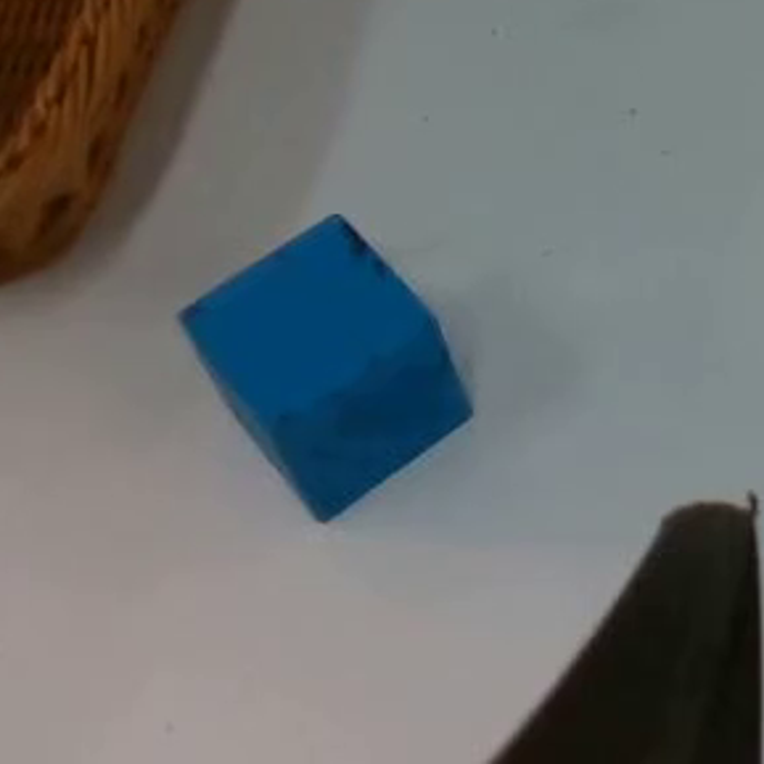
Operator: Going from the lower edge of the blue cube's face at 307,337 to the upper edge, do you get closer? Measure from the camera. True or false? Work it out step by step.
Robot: Normal (right, down, forward): (-0.25, -0.54, -0.80)
Result: false
